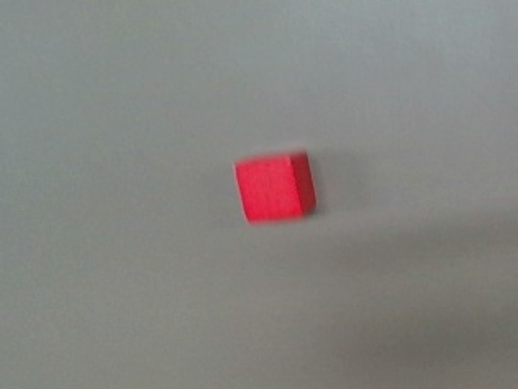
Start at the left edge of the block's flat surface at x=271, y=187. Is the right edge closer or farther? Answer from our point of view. Closer
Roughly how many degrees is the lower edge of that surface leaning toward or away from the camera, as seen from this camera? 10 degrees away
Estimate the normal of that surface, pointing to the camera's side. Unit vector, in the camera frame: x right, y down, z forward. (-0.31, 0.18, -0.93)
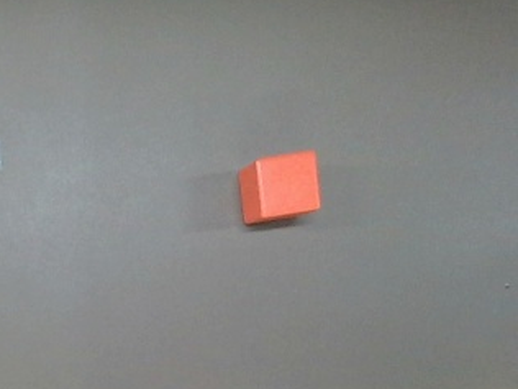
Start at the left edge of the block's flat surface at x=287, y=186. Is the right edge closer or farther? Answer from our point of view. Farther
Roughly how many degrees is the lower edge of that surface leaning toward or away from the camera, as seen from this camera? 7 degrees toward
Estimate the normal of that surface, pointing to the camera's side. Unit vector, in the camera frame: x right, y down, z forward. (0.24, -0.11, -0.97)
